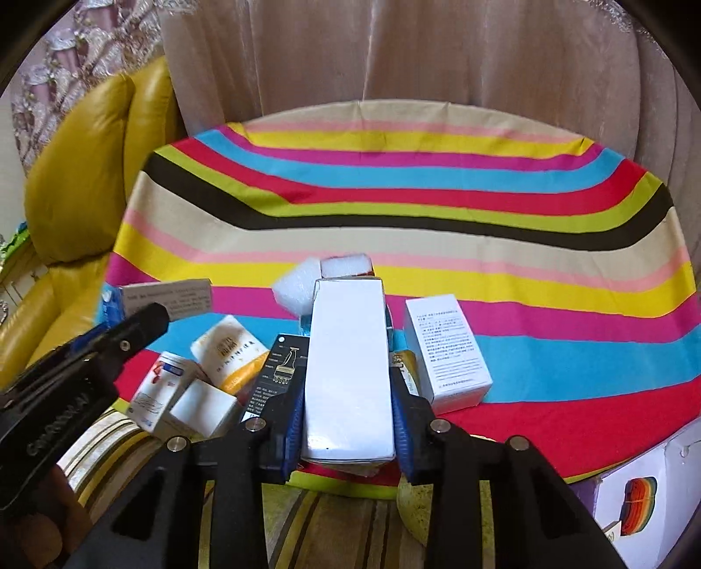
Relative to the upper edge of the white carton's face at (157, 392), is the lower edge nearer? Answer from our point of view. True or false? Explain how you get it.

Normal (right, down, forward): [-0.11, -0.76, -0.64]
Result: True

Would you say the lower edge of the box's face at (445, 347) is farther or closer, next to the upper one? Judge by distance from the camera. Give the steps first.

Normal (right, down, forward): [-0.09, -0.74, -0.67]
Result: Closer

